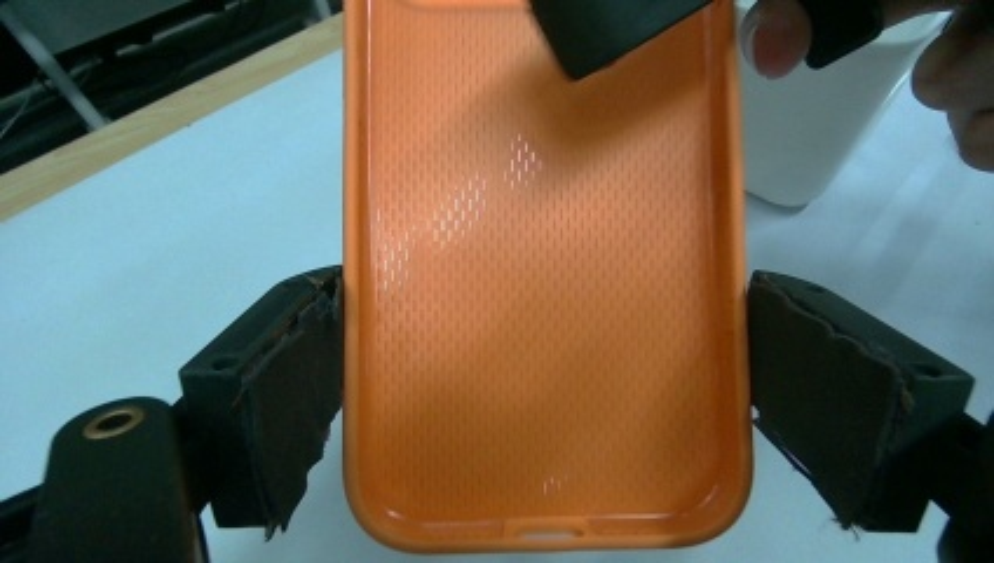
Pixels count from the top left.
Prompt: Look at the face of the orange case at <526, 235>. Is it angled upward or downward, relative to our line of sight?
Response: Up

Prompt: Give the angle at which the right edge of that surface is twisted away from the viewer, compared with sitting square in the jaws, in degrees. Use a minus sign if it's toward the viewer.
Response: 2

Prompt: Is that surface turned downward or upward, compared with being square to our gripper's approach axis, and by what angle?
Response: 22 deg up

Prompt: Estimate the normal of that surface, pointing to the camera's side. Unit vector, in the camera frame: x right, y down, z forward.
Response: x=0.03, y=-0.08, z=-1.00

